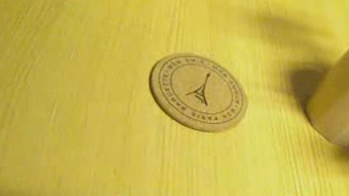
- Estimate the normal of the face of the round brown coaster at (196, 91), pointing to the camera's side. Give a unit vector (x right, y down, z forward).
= [0.37, -0.57, -0.73]
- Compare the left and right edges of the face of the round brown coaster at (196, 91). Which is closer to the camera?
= Left.
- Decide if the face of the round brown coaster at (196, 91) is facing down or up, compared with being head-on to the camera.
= Up.
